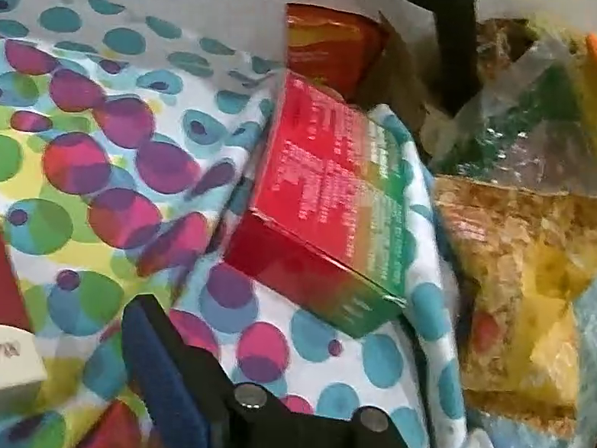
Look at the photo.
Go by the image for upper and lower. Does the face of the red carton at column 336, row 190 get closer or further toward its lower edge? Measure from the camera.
closer

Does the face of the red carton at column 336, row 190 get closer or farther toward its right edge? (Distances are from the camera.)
farther

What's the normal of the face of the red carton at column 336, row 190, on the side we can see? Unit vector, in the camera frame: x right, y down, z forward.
[0.49, -0.58, -0.65]

